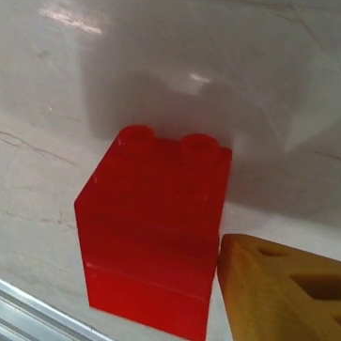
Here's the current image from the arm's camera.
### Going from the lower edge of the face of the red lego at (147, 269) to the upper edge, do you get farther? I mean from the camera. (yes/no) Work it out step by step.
Normal (right, down, forward): x=-0.21, y=0.62, z=-0.75
Result: no

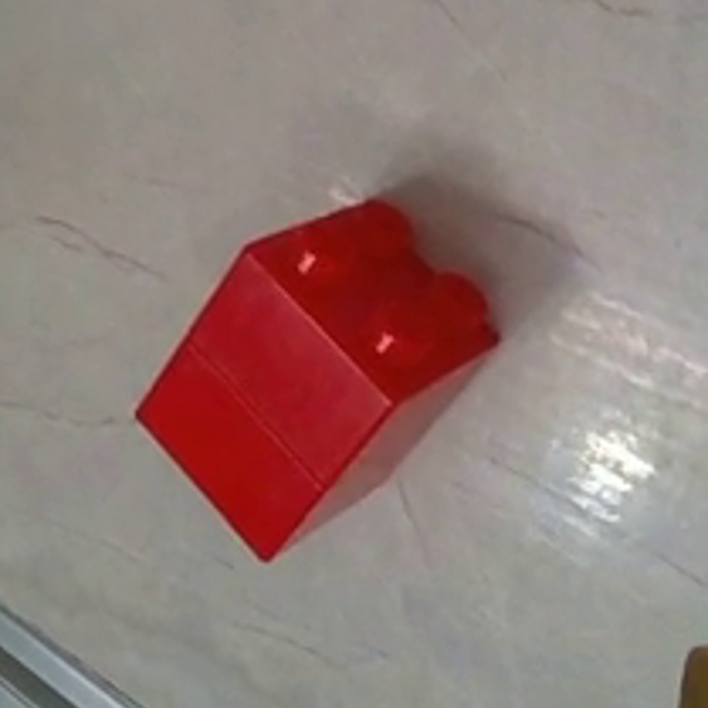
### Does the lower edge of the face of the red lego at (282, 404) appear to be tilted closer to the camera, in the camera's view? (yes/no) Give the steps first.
Normal (right, down, forward): x=-0.54, y=0.30, z=-0.79
Result: no

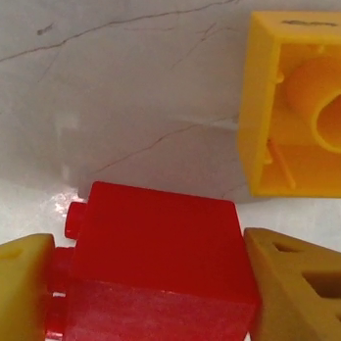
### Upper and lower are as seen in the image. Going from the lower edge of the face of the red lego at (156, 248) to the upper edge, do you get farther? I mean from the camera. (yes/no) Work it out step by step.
Normal (right, down, forward): x=0.16, y=-0.82, z=-0.55
Result: yes

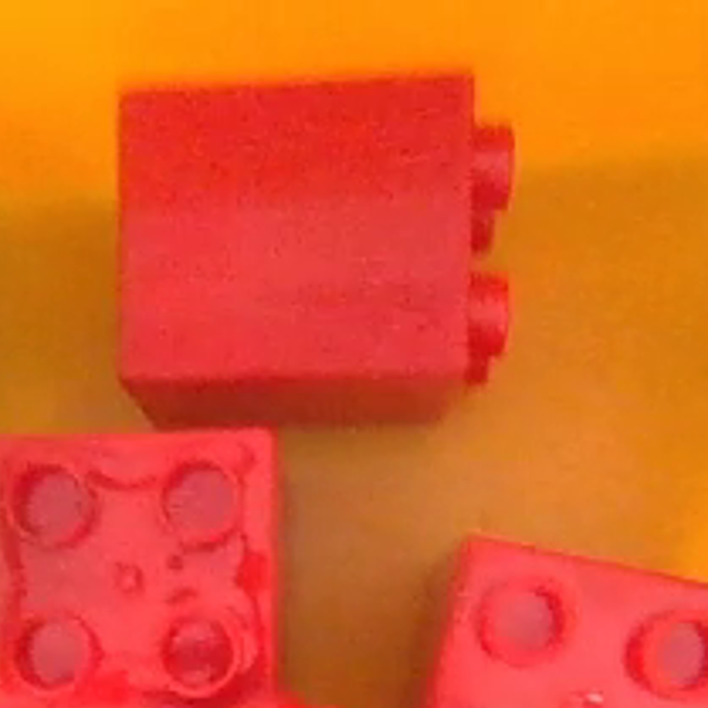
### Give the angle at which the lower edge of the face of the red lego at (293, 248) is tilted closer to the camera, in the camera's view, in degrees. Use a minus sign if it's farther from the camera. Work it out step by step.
Normal (right, down, forward): x=0.02, y=-0.17, z=-0.98
Result: 14

